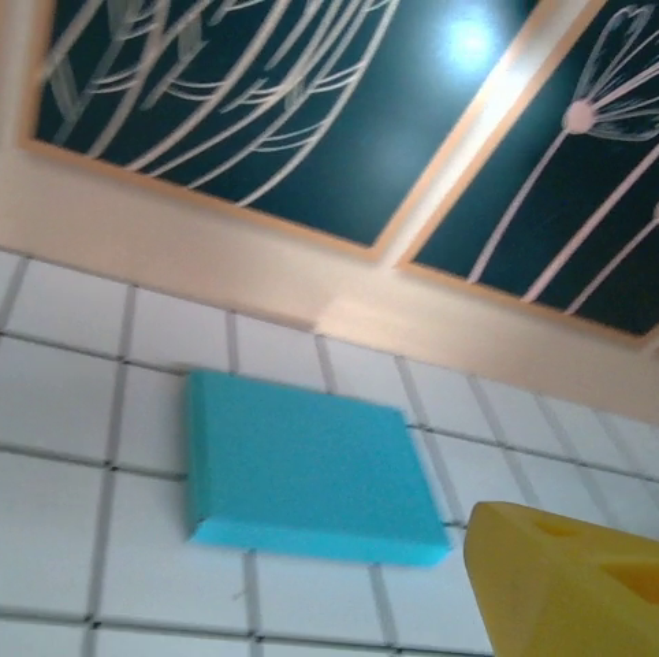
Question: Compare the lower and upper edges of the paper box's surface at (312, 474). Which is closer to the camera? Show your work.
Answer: Normal (right, down, forward): [0.47, -0.69, -0.54]
Result: Lower.

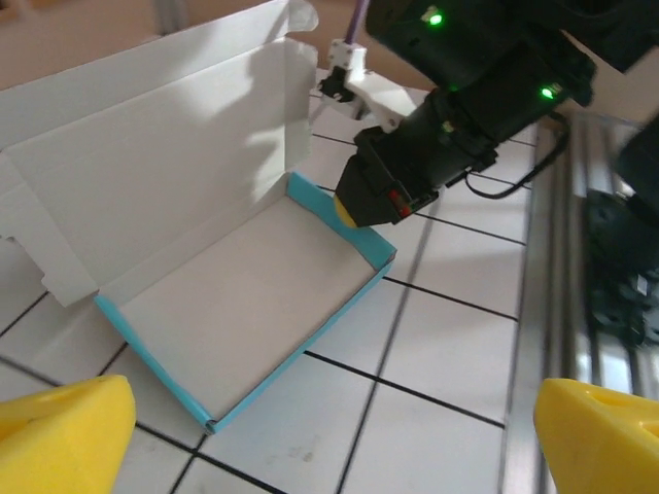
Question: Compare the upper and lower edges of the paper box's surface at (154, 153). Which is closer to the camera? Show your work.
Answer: Normal (right, down, forward): [0.73, 0.60, -0.33]
Result: Upper.

